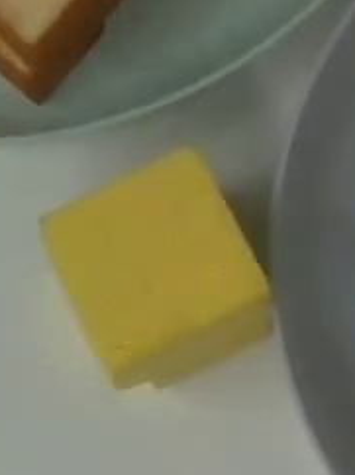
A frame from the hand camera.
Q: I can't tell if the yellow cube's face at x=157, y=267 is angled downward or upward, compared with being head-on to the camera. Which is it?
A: Up.
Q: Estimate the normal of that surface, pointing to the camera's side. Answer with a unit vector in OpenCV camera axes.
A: (-0.07, -0.28, -0.96)
